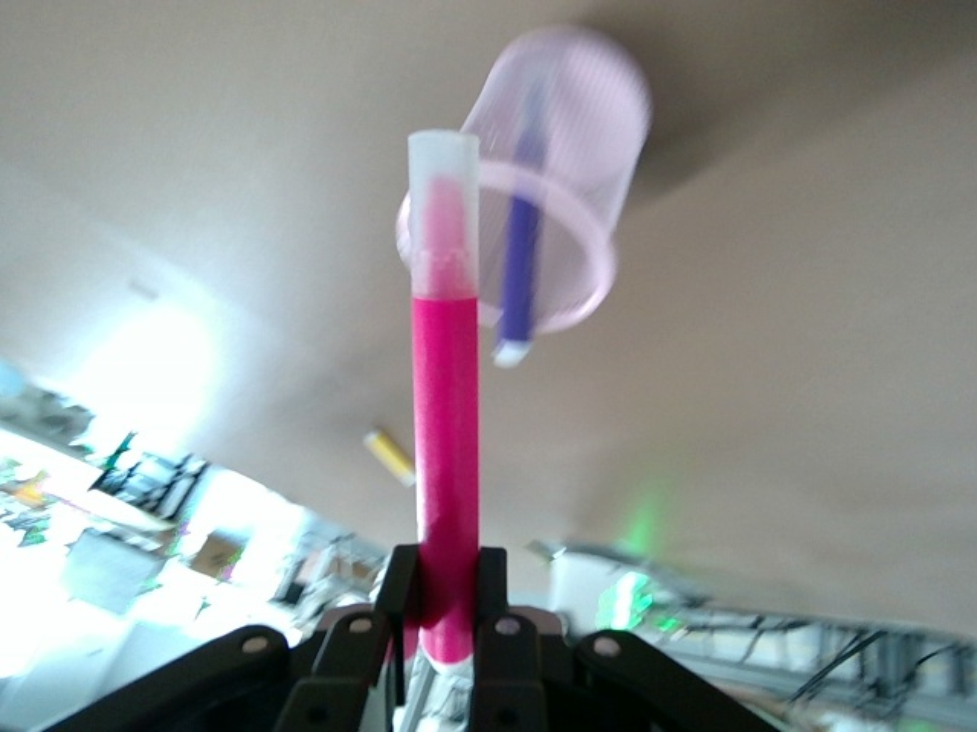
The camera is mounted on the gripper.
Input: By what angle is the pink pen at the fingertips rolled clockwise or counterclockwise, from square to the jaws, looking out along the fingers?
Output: 1 degree clockwise
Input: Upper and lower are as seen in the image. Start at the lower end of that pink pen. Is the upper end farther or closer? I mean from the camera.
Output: Closer
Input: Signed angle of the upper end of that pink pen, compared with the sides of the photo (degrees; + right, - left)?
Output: 0
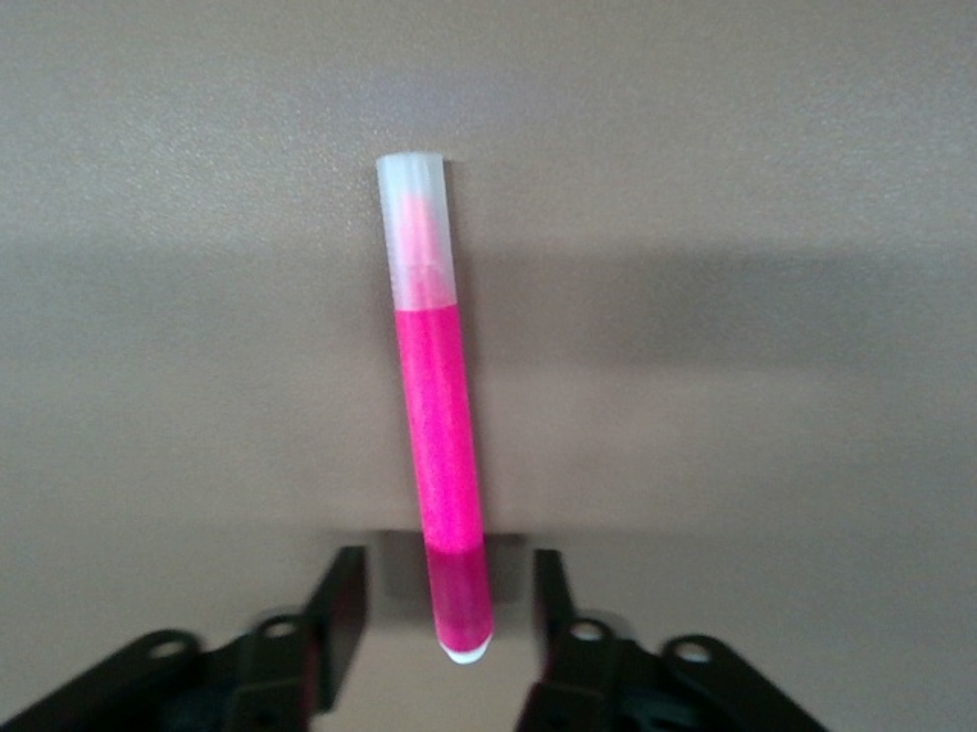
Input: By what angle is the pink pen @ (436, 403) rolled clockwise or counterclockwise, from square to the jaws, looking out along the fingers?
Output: 5 degrees counterclockwise
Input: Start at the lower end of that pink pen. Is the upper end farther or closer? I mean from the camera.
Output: Closer
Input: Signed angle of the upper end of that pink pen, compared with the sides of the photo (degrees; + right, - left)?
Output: -7
